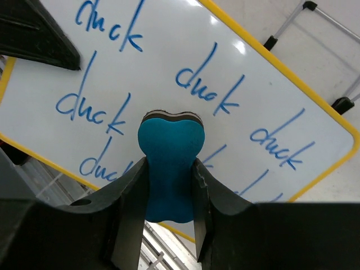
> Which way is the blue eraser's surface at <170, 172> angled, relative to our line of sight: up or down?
Down
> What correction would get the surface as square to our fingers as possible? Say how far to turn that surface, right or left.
Turn it 2° left
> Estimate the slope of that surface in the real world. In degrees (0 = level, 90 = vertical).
24°
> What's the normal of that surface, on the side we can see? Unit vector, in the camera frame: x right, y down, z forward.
x=0.03, y=0.28, z=-0.96
